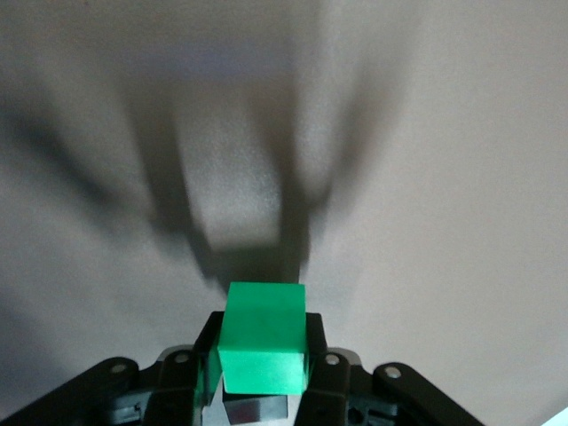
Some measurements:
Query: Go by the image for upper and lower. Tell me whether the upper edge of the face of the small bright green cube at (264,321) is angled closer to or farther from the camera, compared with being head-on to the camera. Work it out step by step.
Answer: Normal (right, down, forward): (-0.02, -0.83, -0.55)
Result: farther
